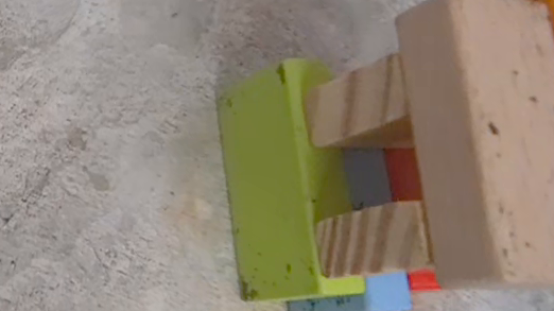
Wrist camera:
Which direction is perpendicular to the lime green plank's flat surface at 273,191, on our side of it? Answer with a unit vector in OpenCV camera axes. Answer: (-0.73, -0.04, -0.68)
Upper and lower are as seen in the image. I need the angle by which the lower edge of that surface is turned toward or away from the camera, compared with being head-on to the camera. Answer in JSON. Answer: {"direction": "toward", "degrees": 1}
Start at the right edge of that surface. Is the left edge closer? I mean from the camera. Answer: No.
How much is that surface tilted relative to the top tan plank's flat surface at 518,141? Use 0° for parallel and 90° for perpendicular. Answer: 88°.
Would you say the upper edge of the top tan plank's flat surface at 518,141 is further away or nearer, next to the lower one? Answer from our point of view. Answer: Further away.
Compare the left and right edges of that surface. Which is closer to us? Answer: The left edge.
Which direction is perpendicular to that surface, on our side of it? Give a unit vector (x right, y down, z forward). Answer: (0.65, -0.24, -0.72)
